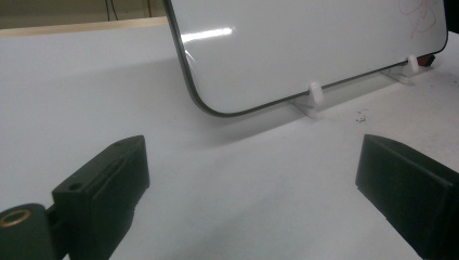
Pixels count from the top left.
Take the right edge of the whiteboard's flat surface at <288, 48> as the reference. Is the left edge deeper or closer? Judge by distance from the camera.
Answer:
closer
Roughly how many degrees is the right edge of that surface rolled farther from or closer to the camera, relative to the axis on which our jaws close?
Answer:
25° farther
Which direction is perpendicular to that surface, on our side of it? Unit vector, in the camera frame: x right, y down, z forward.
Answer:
x=0.42, y=-0.01, z=-0.91
